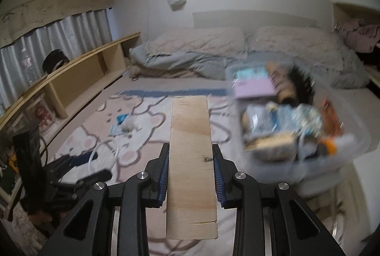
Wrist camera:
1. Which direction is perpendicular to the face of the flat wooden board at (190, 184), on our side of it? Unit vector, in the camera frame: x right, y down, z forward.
x=-0.05, y=-0.61, z=-0.79
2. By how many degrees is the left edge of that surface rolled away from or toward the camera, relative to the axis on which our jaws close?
away from the camera by 3 degrees
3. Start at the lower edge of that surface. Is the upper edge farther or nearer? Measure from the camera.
farther
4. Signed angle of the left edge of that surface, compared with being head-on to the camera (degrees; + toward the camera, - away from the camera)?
-3
